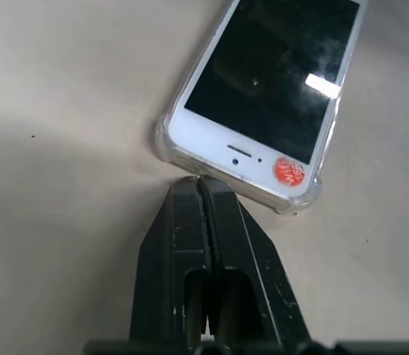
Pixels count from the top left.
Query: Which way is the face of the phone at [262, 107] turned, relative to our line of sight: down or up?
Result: up
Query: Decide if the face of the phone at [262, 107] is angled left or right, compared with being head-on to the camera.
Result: right
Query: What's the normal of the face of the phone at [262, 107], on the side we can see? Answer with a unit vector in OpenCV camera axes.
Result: (0.22, -0.32, -0.92)
